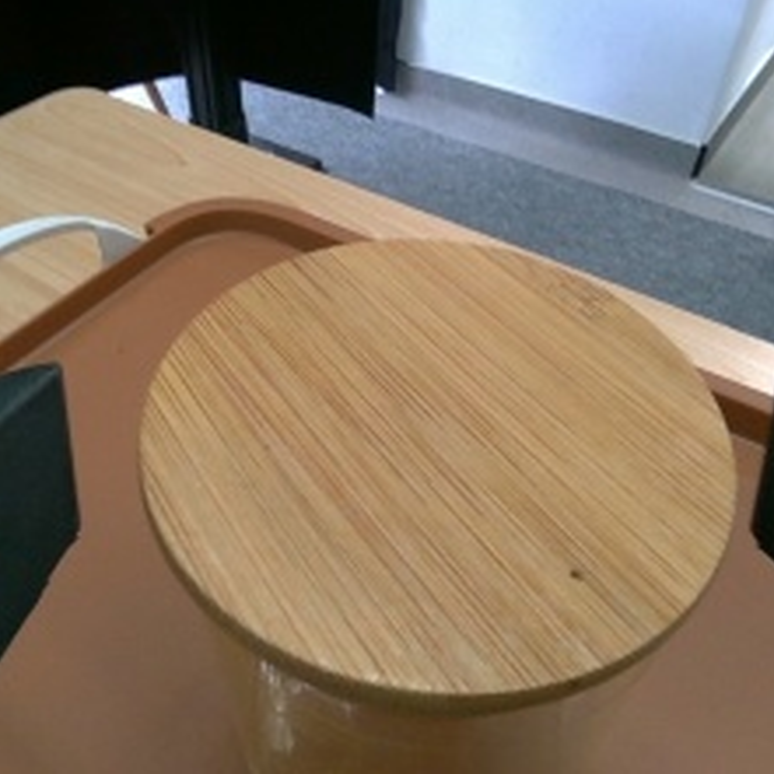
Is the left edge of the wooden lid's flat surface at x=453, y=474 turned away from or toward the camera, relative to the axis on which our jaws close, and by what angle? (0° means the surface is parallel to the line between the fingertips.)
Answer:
0 deg
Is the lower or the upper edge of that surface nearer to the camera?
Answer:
lower
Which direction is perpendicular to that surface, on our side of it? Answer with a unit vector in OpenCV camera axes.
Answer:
x=0.04, y=-0.69, z=-0.72
